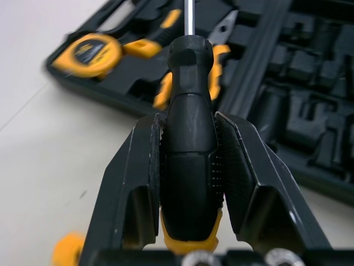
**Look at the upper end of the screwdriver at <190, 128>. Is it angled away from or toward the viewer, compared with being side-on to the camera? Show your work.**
Ends: upper <188, 0>; lower <191, 253>
Axis, lower to upper (right, down, forward): x=0.02, y=-0.90, z=0.44
Result: away

